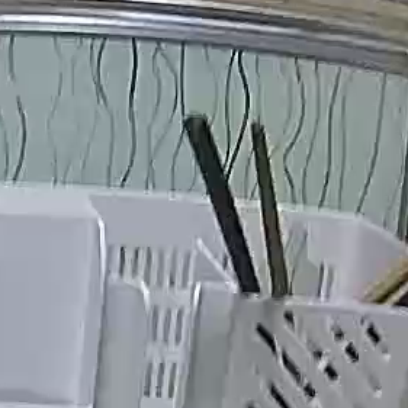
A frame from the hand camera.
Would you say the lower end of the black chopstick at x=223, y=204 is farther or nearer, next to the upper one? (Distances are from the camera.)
Farther.
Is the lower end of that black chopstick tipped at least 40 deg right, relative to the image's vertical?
No.
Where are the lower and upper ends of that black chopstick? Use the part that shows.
x=252, y=295 and x=192, y=114
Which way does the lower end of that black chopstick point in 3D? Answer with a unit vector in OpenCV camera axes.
[0.23, 0.70, 0.67]
